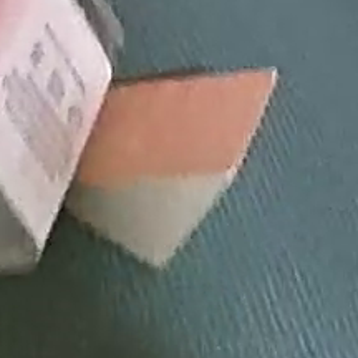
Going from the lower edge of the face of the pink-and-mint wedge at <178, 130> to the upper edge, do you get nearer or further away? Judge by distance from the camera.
further away
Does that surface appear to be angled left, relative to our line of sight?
yes
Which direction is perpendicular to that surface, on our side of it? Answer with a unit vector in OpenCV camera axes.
(-0.28, -0.73, -0.62)
